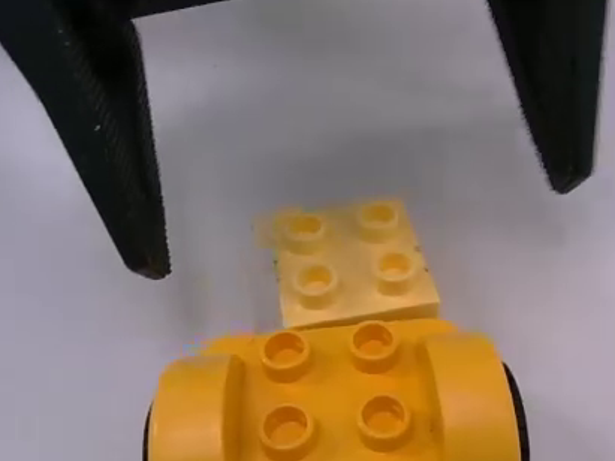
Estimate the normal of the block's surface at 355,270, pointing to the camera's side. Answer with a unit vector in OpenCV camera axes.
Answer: x=-0.10, y=-0.75, z=-0.65
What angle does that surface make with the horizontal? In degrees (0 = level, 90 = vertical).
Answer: 1 deg
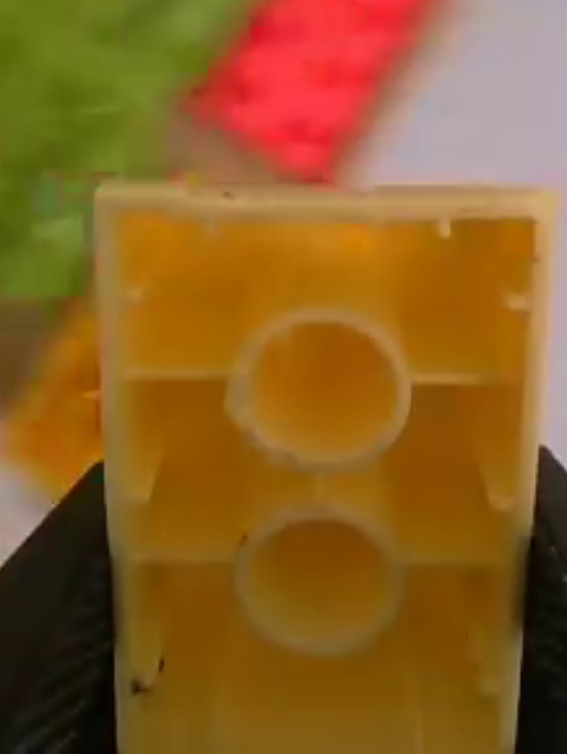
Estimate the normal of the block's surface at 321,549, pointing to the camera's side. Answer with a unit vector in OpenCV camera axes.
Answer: x=-0.02, y=0.25, z=-0.97
